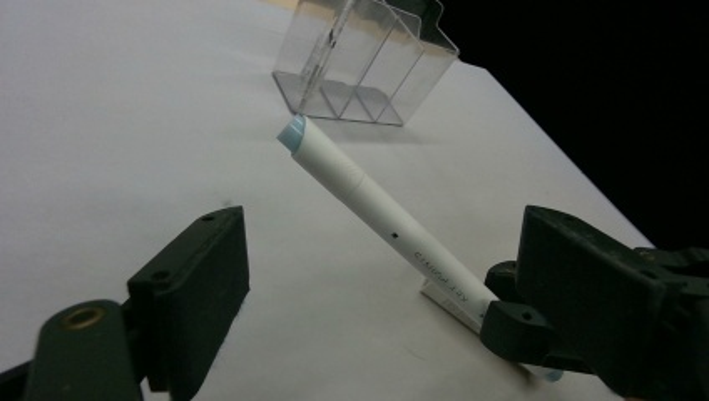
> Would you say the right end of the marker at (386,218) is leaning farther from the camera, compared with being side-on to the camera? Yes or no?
Yes
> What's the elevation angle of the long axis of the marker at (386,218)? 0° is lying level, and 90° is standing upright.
13°
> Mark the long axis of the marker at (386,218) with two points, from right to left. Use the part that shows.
(495,315) and (284,128)
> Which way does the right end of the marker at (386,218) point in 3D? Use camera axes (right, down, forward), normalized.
x=0.73, y=0.64, z=0.26
